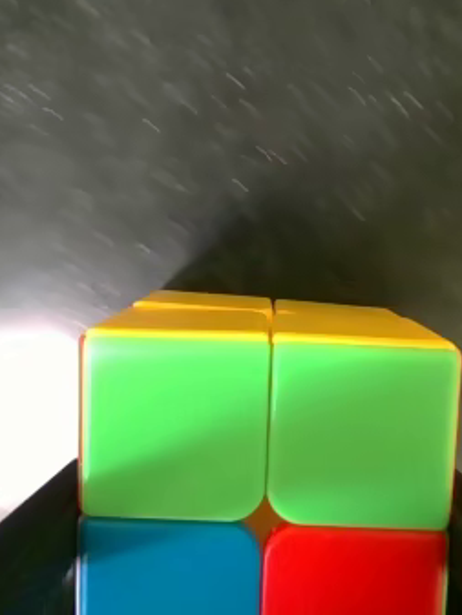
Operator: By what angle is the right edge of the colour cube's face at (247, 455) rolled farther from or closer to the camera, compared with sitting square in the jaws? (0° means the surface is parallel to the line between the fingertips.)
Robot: 2° farther
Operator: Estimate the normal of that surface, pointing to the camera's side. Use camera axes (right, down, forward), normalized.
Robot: [-0.03, 0.04, -1.00]
